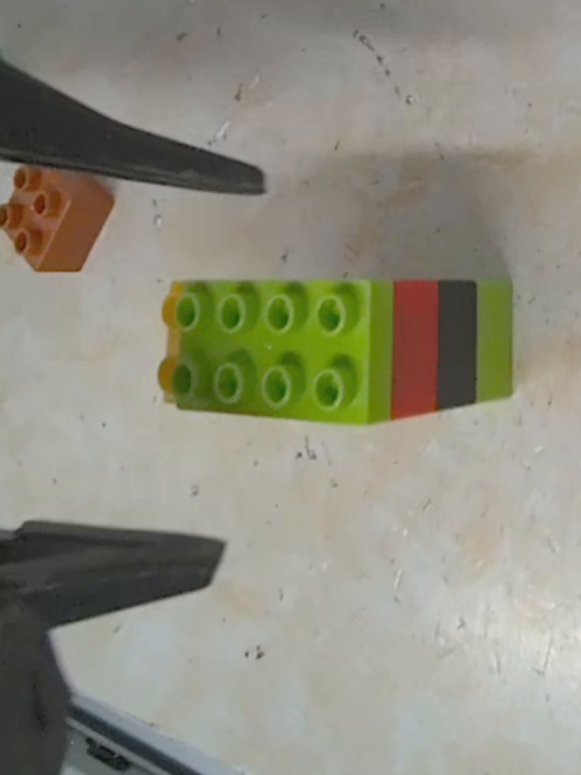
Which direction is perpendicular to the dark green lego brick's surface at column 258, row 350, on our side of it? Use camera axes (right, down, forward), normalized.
x=-0.65, y=0.07, z=-0.76
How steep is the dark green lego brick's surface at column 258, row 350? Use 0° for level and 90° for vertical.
3°.
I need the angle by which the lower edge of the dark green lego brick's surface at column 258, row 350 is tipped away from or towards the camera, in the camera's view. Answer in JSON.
{"direction": "away", "degrees": 3}
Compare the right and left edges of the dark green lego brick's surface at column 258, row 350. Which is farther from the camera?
Left.
